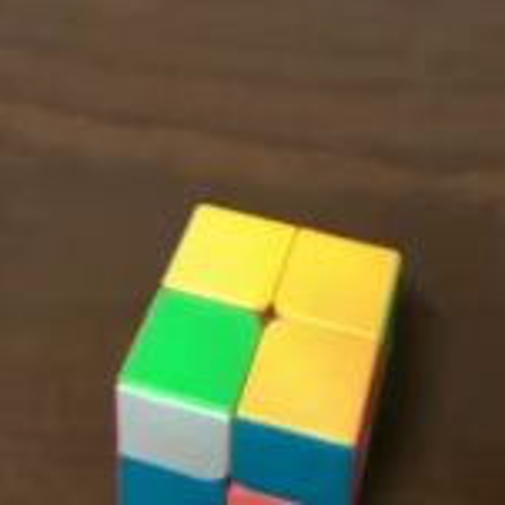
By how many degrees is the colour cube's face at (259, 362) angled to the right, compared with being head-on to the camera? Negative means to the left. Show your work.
Normal (right, down, forward): (0.01, -0.66, -0.76)
Result: 1

